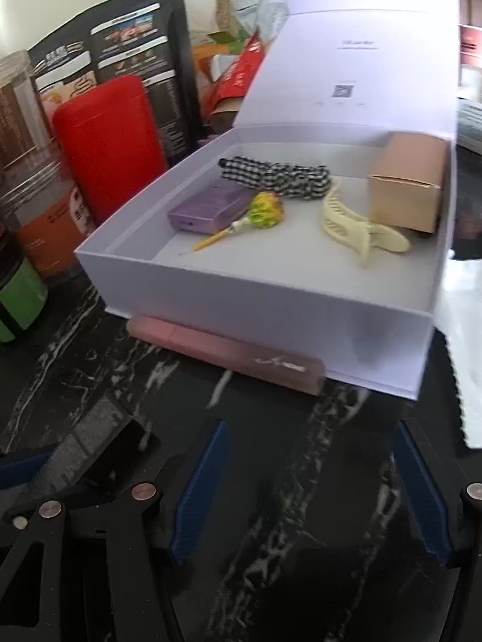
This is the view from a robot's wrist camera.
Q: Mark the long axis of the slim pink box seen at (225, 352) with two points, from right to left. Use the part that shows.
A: (324, 381) and (127, 321)
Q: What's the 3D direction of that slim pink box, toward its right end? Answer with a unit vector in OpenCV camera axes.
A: [0.85, 0.21, -0.49]
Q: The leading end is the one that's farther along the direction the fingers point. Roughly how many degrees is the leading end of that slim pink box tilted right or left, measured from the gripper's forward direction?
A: left by 69 deg
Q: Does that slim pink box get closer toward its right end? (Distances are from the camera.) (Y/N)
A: Y
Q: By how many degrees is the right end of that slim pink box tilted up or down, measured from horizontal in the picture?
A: down by 17 deg
